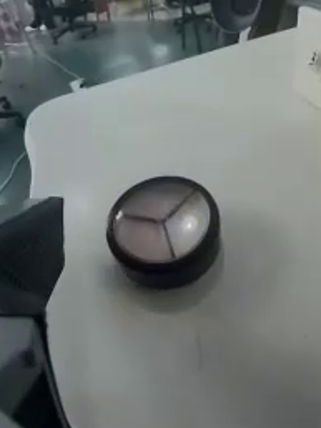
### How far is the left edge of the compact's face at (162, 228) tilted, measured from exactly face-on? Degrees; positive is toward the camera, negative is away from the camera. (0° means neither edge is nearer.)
-15

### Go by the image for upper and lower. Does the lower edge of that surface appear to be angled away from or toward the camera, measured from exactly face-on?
toward

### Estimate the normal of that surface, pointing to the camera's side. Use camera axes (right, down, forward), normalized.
(-0.24, -0.42, -0.88)

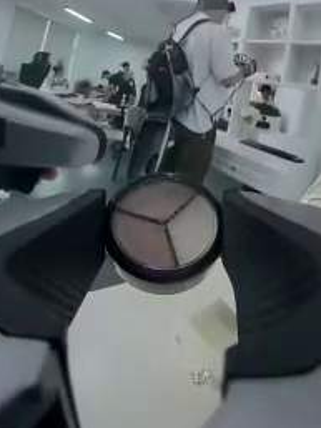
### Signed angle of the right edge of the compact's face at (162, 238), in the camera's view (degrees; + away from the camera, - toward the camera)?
4

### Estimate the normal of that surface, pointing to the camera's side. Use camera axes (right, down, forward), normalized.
(0.07, -0.03, -1.00)

